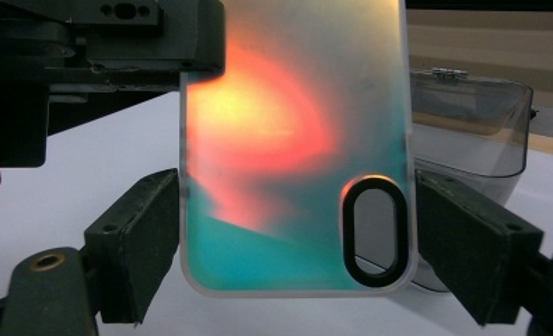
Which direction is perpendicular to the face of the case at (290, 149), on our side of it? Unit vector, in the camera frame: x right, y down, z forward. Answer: x=0.03, y=-0.08, z=-1.00
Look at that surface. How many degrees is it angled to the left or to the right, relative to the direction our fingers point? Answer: 1 deg to the left
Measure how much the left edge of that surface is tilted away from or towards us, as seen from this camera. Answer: 4 deg towards us
